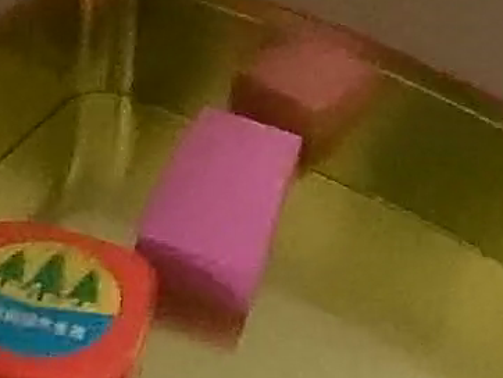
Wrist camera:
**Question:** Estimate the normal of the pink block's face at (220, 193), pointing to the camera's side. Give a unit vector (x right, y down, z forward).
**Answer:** (0.16, -0.70, -0.70)

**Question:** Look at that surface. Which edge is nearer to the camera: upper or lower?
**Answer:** Lower

